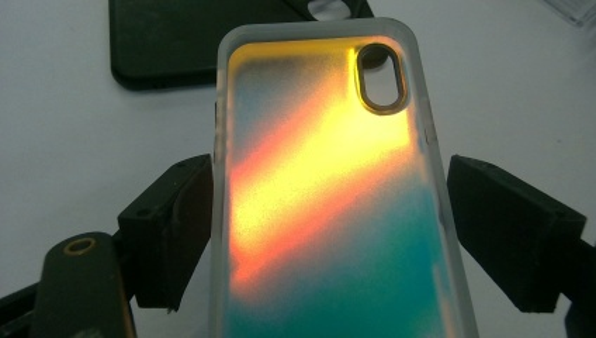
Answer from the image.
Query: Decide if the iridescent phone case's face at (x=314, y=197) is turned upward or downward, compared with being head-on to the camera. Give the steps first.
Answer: Normal (right, down, forward): x=-0.02, y=-0.28, z=-0.96
Result: up
